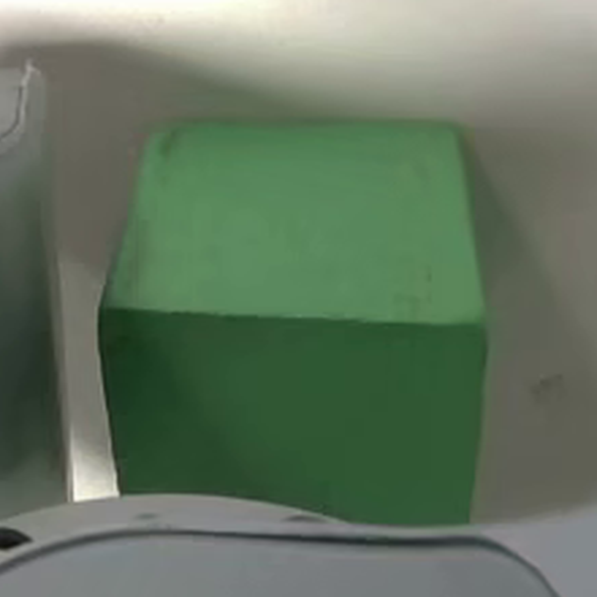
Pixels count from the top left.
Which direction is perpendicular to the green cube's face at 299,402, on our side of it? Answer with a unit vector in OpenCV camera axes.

x=-0.03, y=0.55, z=-0.84

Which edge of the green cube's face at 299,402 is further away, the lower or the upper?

lower

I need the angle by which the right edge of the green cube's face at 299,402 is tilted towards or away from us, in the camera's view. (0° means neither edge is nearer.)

3° towards

